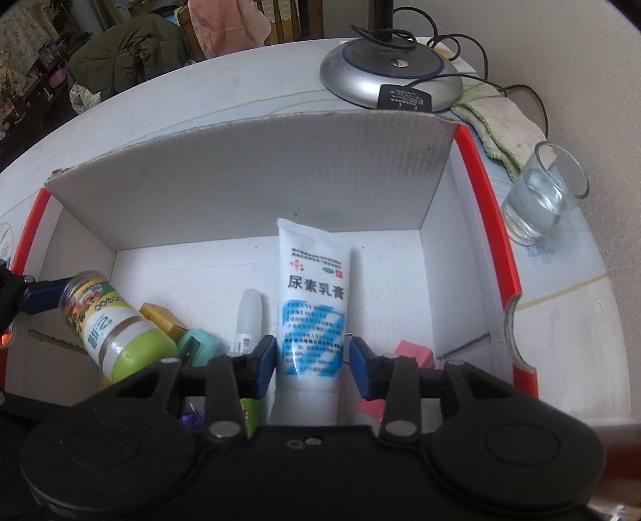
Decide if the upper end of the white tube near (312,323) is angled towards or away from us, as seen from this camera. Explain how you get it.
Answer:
Ends: upper (318,220); lower (306,425)
Axis, lower to upper (right, down, forward): [0.05, -0.91, 0.42]
Result: Away
